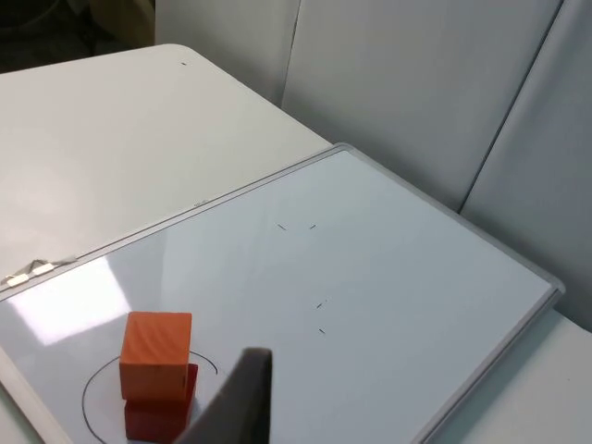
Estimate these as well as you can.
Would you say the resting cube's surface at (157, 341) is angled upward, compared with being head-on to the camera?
yes
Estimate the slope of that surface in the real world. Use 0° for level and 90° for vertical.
1°
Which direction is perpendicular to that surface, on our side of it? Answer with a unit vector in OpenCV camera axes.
x=0.18, y=-0.76, z=-0.62
